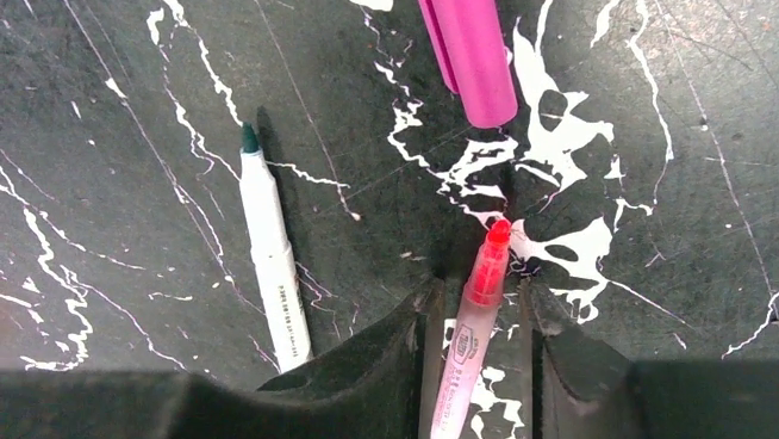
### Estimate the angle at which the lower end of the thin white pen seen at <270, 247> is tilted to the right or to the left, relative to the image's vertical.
to the right by 12°

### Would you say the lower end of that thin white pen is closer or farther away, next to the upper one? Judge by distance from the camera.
farther away

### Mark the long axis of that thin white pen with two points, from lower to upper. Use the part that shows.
<296, 368> and <244, 123>

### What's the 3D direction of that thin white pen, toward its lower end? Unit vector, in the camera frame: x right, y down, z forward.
x=0.03, y=0.82, z=0.57

